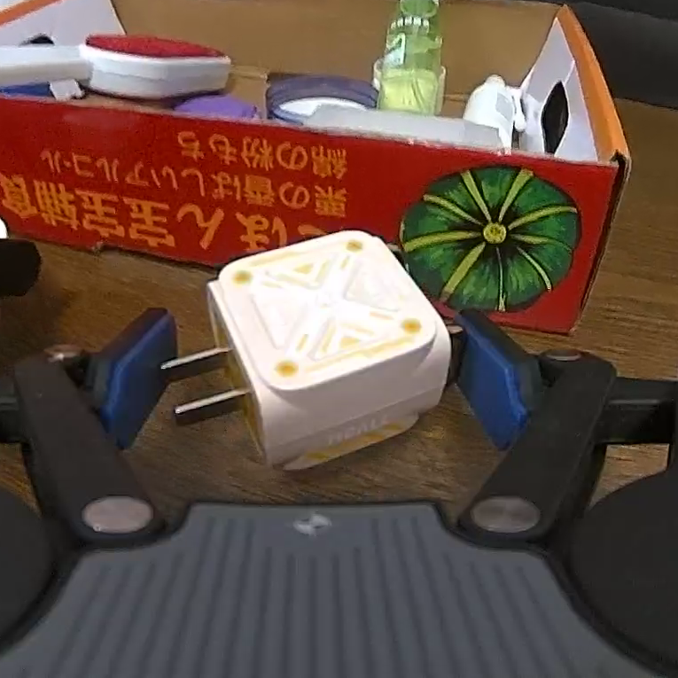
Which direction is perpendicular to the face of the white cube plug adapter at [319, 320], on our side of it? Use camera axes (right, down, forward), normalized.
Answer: x=0.01, y=-0.65, z=-0.76
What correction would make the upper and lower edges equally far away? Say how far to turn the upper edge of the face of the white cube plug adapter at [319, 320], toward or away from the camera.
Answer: turn it 42 degrees toward the camera
